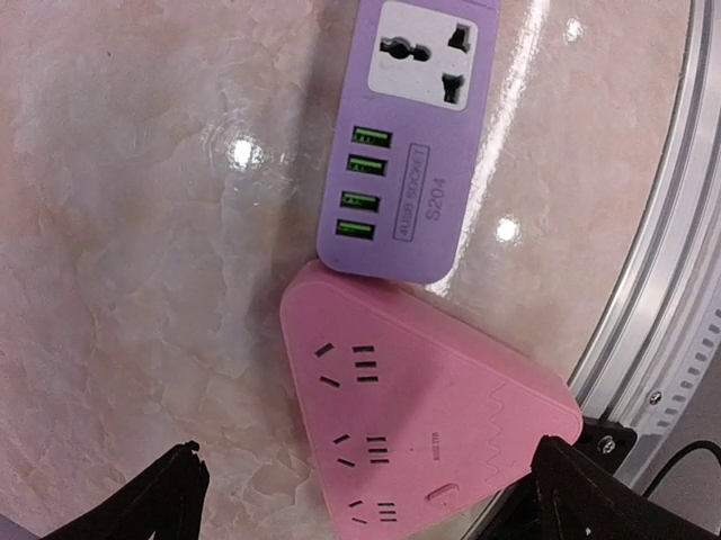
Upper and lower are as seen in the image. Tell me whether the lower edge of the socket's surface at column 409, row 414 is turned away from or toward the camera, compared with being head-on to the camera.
away
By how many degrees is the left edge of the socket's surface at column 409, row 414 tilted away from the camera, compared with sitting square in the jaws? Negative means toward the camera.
5
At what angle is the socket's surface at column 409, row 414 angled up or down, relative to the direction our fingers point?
10 degrees up
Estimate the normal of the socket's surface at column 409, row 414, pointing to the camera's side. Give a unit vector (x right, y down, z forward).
(-0.09, 0.27, -0.96)
